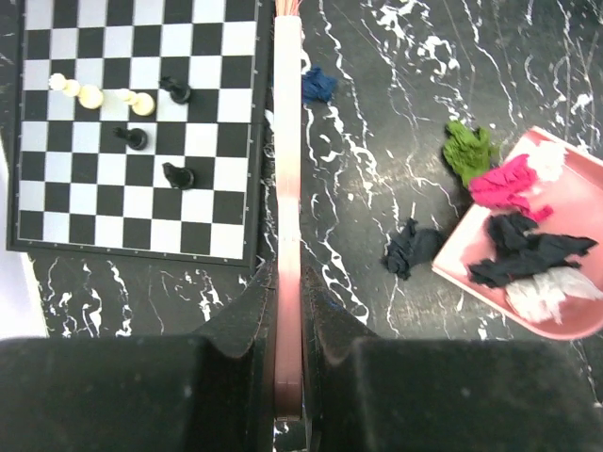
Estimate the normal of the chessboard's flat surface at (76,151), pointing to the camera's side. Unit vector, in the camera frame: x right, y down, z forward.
(-0.16, 0.01, -0.99)
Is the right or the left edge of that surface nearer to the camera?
Right
